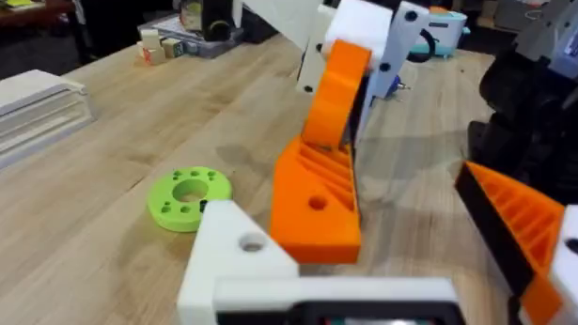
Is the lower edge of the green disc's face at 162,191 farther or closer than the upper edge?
Closer

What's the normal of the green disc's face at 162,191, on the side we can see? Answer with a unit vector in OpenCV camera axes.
x=0.07, y=-0.76, z=-0.64

